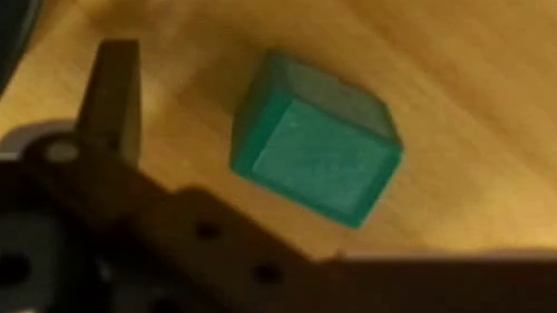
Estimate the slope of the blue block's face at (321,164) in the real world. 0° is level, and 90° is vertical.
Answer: 4°
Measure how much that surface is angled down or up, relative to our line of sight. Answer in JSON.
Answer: {"direction": "down", "degrees": 23}
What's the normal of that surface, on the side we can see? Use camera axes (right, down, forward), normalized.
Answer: [-0.02, 0.39, -0.92]
